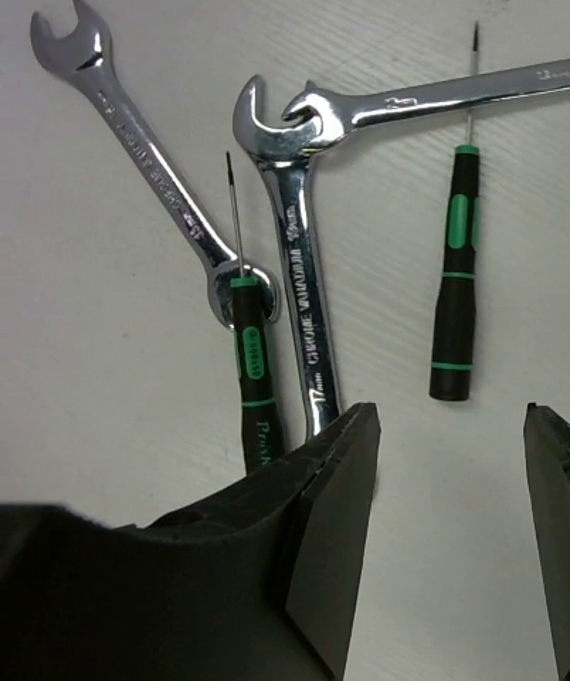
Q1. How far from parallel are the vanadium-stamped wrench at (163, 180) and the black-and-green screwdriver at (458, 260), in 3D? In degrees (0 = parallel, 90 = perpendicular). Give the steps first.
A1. Ends: lower (252, 313); upper (48, 8)
Axis, upper to lower (right, down, forward): (0.54, 0.83, -0.13)
Other ends: upper (469, 110); lower (448, 401)
Other axis, lower to upper: (0.06, -1.00, -0.04)
Result: 38 degrees.

